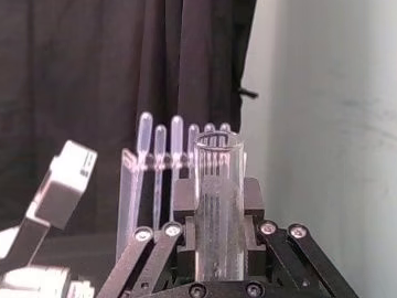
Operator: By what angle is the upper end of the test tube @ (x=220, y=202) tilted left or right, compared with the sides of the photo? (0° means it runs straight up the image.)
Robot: Left by 1 deg
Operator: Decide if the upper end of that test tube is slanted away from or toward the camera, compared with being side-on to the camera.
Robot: Toward
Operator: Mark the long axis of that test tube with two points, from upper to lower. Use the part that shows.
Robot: (x=219, y=131) and (x=221, y=281)
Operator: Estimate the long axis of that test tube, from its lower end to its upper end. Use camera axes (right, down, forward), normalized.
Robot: x=0.00, y=-0.99, z=-0.11
